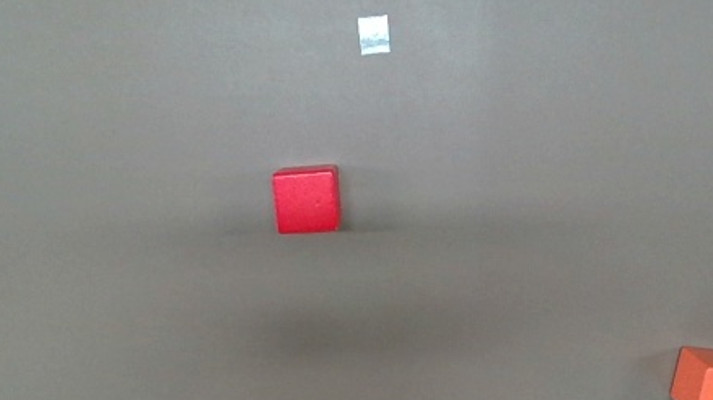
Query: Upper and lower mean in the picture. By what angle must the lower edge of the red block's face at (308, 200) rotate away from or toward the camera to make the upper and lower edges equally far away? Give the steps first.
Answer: Normal (right, down, forward): x=-0.01, y=0.13, z=-0.99
Result: Turn it 7 degrees toward the camera
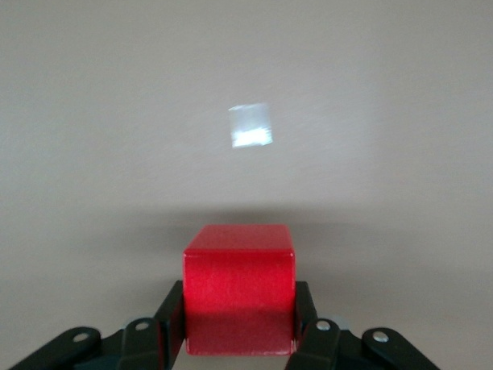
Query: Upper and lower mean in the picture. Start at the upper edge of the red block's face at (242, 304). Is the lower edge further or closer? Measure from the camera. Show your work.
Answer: Normal (right, down, forward): x=-0.03, y=0.07, z=-1.00
Result: Further
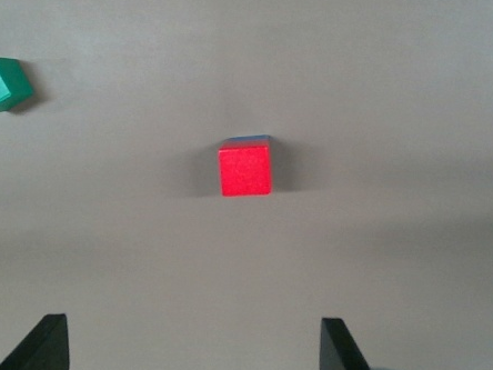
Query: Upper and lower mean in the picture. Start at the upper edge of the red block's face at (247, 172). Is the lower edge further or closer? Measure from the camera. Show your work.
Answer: Normal (right, down, forward): x=-0.10, y=0.27, z=-0.96
Result: Further
